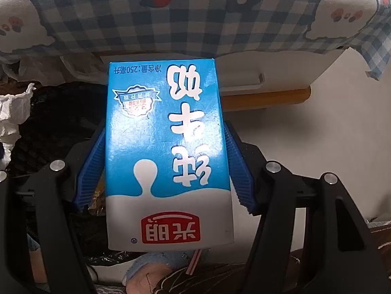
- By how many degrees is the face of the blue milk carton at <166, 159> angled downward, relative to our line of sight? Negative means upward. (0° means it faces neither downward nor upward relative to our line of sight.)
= -4
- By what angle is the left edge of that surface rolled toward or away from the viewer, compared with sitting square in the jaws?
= 0 degrees
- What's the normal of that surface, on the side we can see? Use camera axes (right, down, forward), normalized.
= x=0.13, y=-0.13, z=-0.98
